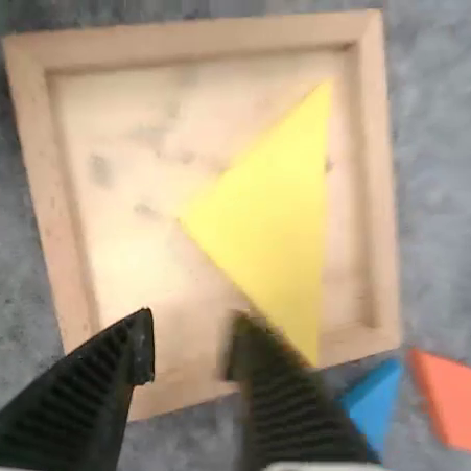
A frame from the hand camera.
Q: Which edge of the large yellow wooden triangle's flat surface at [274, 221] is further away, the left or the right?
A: right
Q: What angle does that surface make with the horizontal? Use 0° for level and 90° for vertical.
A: 1°
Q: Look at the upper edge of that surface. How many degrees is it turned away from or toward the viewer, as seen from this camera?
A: toward by 5°
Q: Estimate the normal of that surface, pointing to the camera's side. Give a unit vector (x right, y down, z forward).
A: x=0.34, y=0.11, z=-0.93
